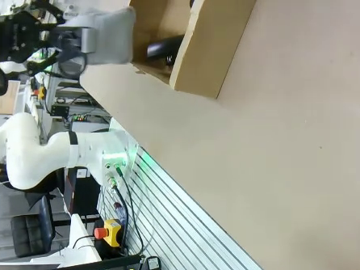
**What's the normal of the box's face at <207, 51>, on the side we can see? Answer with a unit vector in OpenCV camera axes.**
x=0.52, y=0.44, z=-0.73

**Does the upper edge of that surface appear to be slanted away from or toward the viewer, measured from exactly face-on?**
toward

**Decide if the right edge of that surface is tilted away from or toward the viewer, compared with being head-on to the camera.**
away

